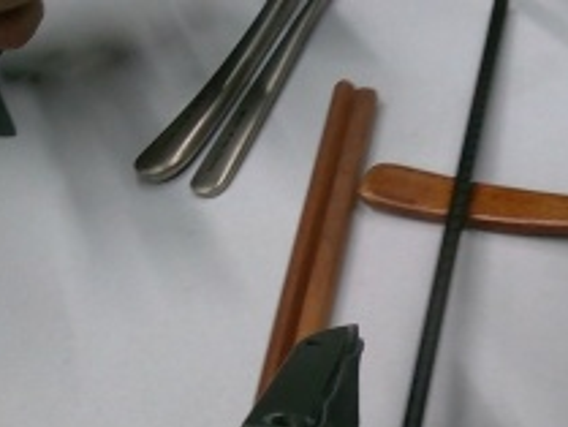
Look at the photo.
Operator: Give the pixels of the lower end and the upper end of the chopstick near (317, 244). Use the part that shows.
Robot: (275, 396) and (362, 86)
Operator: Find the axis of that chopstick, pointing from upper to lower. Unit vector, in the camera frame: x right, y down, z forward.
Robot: x=-0.26, y=0.75, z=-0.60
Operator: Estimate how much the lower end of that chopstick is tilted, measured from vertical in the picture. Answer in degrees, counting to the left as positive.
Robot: 16
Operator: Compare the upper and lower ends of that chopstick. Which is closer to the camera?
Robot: Lower.
